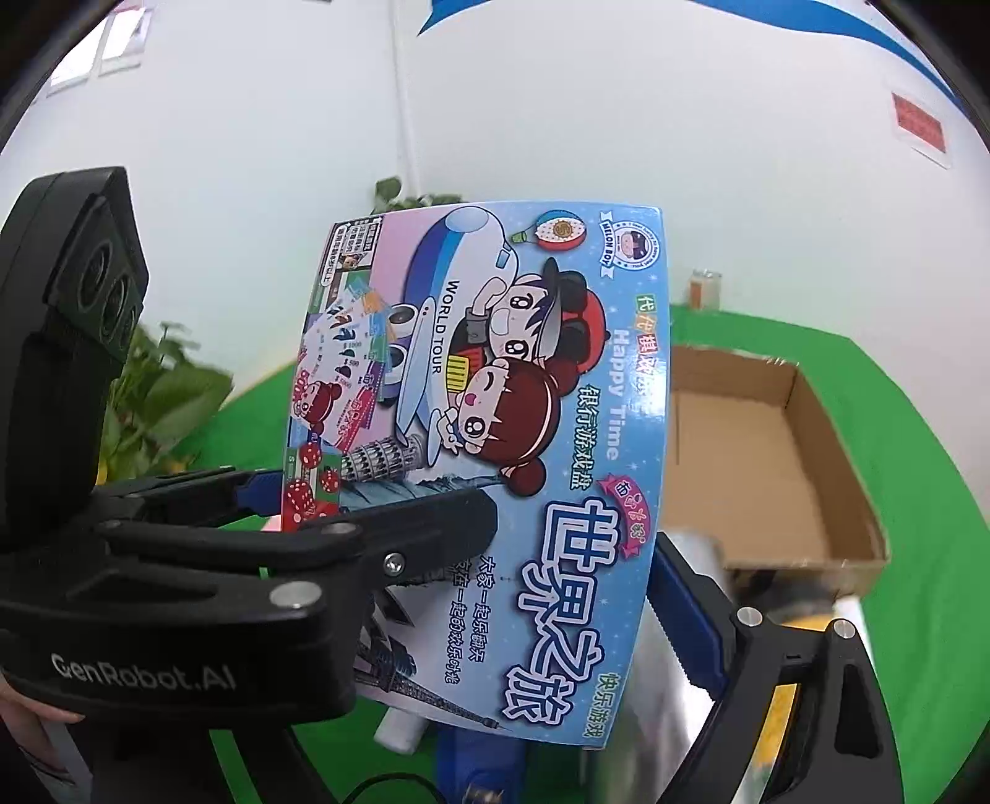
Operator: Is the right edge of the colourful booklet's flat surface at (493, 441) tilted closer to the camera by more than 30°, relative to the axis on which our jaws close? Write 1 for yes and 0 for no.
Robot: 0
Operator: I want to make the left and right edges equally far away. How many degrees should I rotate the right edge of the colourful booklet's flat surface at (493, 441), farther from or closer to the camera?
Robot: Turn it farther from the camera by 14°.
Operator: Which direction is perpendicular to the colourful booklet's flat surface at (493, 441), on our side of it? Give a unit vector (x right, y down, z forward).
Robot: x=-0.24, y=-0.16, z=-0.96
